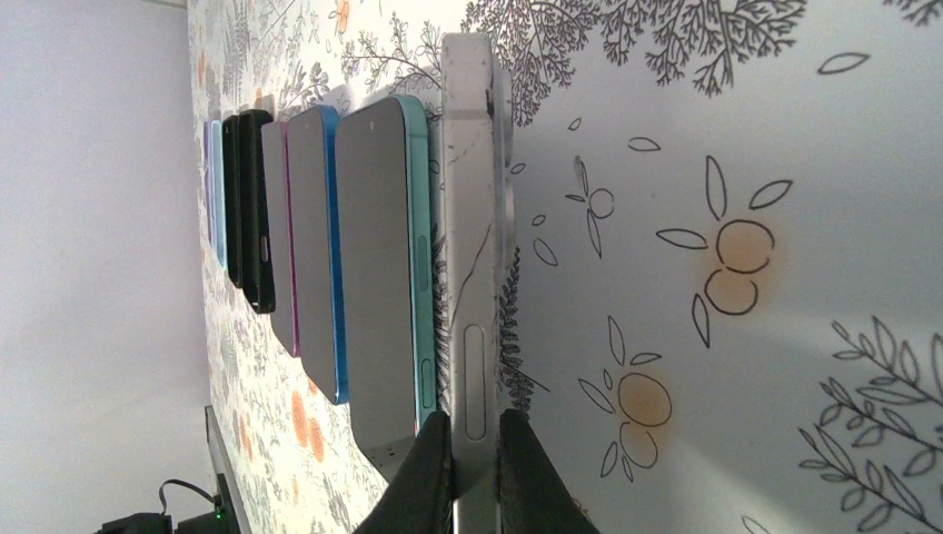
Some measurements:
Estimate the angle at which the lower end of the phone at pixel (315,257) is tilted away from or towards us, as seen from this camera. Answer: 8 deg away
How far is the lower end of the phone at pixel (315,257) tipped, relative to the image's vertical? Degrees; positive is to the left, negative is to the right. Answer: -3
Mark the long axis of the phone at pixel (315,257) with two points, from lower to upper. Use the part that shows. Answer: (324,405) and (307,105)
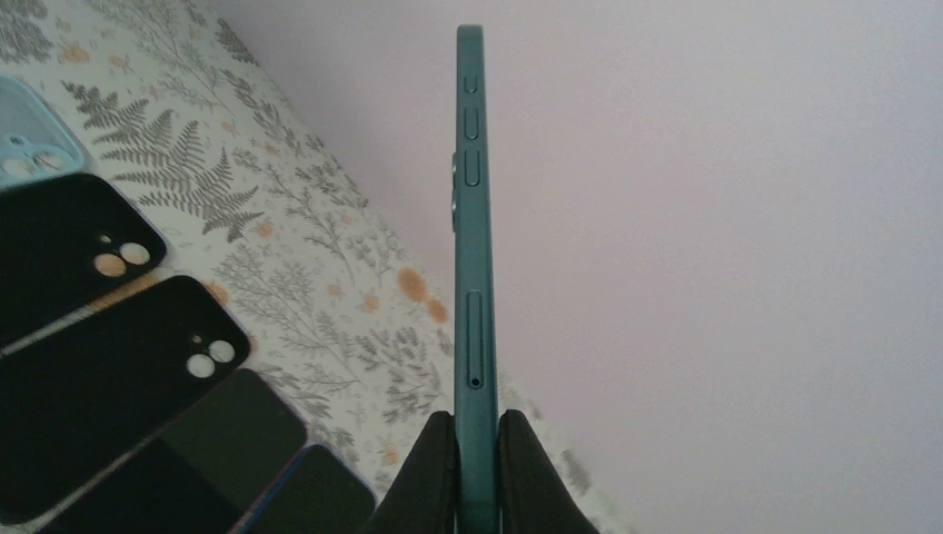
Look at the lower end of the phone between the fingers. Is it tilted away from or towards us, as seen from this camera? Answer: towards
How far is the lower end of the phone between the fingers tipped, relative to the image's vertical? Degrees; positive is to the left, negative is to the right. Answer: -1
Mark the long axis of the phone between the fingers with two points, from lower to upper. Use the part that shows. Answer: (479,533) and (467,25)
